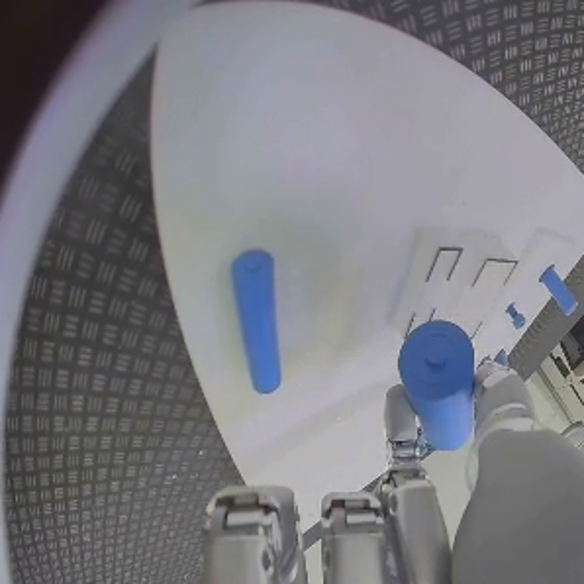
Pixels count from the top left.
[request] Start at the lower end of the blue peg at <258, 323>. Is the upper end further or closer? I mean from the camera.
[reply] closer
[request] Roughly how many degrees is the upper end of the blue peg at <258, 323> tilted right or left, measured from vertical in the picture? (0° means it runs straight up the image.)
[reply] left by 7 degrees
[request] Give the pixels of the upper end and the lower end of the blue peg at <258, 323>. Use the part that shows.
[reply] <251, 250> and <269, 393>
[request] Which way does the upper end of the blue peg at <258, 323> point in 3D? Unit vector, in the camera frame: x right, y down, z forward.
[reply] [-0.03, -0.82, -0.57]
